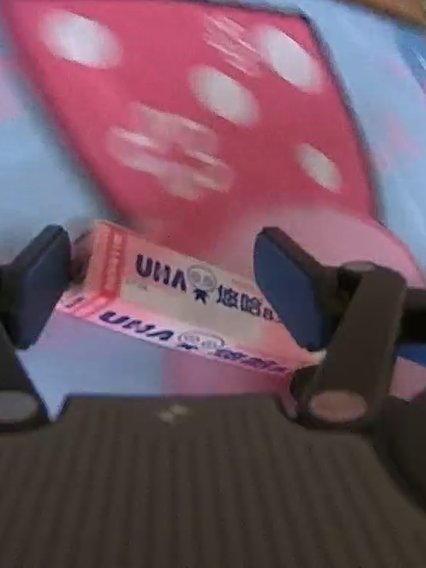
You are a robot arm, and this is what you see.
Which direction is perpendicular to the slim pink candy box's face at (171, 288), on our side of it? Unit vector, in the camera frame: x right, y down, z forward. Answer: [0.61, -0.32, -0.72]
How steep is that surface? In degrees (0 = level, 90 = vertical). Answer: 3 degrees.
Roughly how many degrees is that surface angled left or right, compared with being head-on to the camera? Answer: 36 degrees right.
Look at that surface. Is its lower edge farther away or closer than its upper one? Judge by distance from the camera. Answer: Closer.
